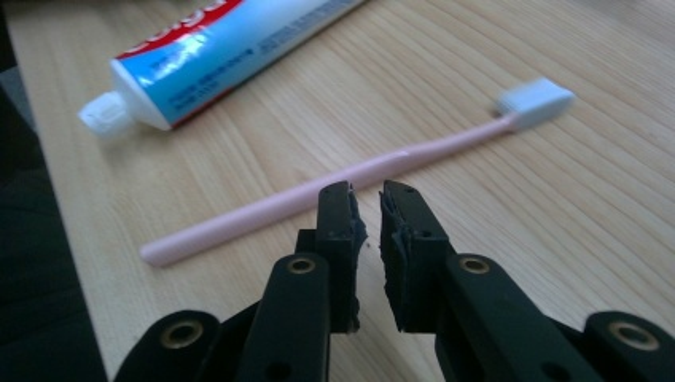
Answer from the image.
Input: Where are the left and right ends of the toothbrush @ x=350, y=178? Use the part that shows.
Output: x=141, y=257 and x=573, y=95
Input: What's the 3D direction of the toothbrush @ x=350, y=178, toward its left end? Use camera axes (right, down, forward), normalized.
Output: [-0.94, 0.35, -0.02]
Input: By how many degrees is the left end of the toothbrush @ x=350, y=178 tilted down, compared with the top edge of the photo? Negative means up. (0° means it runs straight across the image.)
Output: 21
